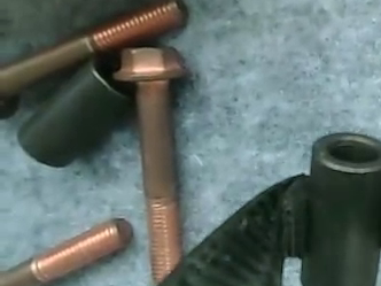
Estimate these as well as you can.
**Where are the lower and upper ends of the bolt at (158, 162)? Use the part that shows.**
(169, 280) and (147, 48)

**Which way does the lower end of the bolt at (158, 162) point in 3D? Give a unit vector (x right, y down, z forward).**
x=0.09, y=0.97, z=0.23

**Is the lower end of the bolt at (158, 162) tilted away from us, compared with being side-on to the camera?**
Yes.

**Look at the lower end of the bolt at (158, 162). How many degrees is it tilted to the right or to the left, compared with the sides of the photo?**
To the right by 5°.

